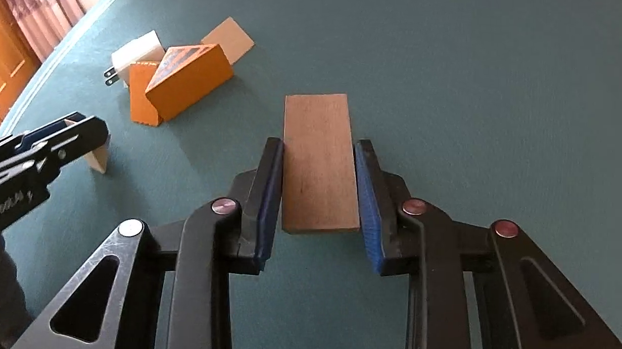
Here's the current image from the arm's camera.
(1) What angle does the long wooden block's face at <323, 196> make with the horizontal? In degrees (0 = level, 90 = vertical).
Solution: 9°
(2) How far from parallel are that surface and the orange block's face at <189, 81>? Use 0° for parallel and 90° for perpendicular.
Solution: 80°
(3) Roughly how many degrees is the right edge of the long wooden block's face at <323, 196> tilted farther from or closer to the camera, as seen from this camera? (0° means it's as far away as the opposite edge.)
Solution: 1° closer
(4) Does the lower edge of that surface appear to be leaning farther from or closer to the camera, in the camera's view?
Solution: closer
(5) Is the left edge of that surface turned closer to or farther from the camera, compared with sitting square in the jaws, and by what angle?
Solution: 2° farther
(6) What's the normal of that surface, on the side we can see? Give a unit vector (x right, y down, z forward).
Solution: x=-0.06, y=-0.34, z=-0.94
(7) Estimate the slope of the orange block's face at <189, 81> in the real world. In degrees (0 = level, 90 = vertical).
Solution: 88°
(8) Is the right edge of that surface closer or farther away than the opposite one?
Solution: farther away
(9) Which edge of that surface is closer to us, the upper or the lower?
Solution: upper
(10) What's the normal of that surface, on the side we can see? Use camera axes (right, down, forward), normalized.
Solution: x=0.58, y=0.66, z=-0.47
